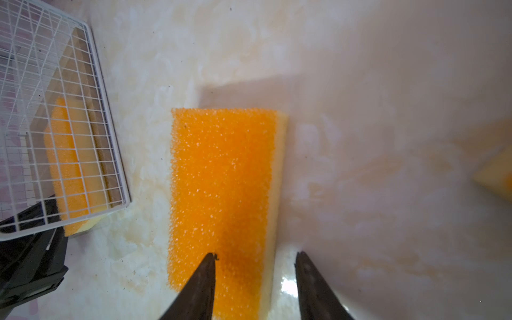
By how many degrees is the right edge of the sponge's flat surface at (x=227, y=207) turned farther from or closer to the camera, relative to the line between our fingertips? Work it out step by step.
Normal (right, down, forward): x=-0.45, y=0.07, z=-0.89
Line between the fingertips: x=1.00, y=0.00, z=0.02
Result: Closer by 28 degrees.
